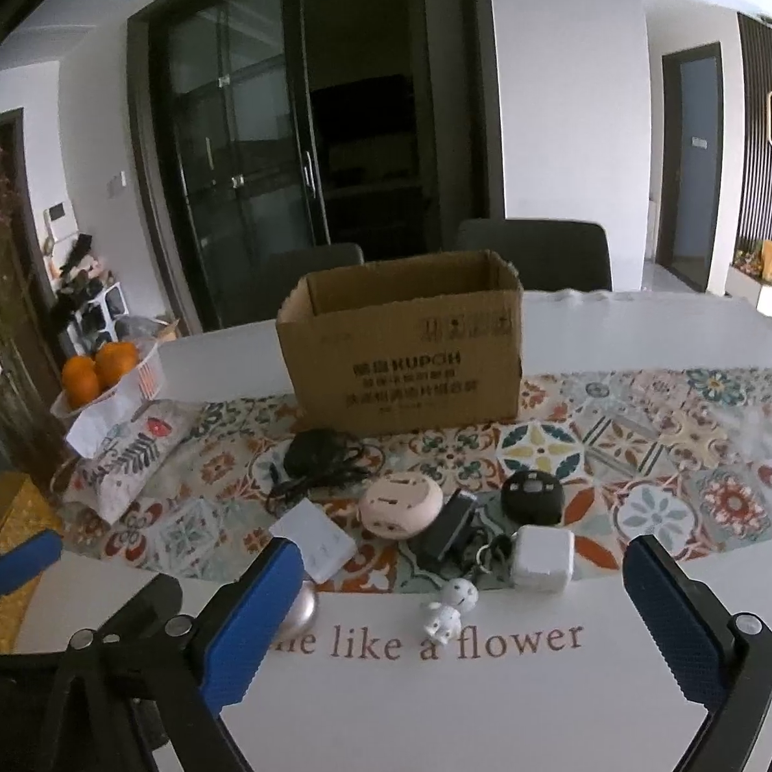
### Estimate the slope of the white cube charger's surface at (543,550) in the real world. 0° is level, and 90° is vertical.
2°

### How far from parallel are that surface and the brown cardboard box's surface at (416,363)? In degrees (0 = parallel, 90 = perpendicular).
90°

